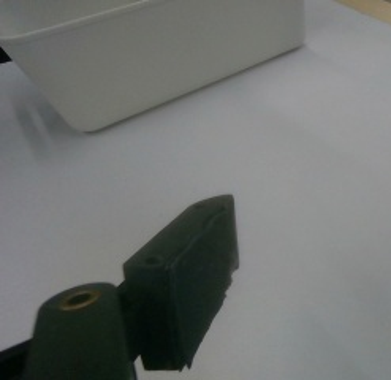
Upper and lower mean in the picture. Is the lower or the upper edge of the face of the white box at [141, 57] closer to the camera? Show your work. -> Normal (right, down, forward): x=0.38, y=0.58, z=-0.72
Result: upper
